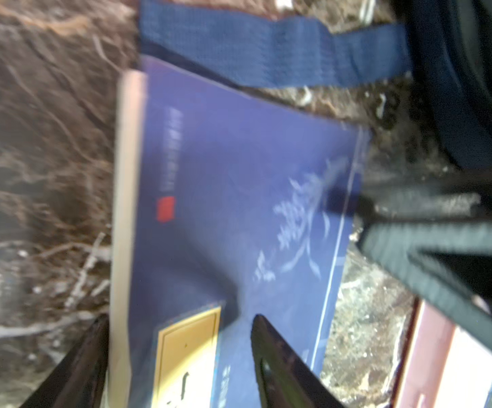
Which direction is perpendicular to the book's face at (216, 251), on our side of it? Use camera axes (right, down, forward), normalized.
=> x=0.63, y=0.15, z=-0.76
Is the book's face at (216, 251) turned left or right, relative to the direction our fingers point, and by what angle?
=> 23 degrees right
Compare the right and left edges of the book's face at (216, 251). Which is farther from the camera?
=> The right edge
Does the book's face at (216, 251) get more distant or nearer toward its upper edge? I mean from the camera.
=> Nearer
